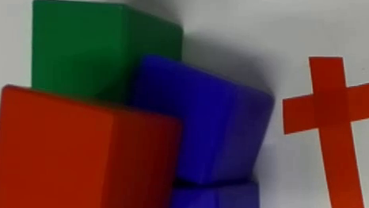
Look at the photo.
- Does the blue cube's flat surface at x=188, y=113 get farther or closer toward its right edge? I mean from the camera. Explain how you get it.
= Normal (right, down, forward): x=-0.49, y=-0.07, z=-0.87
Result: closer
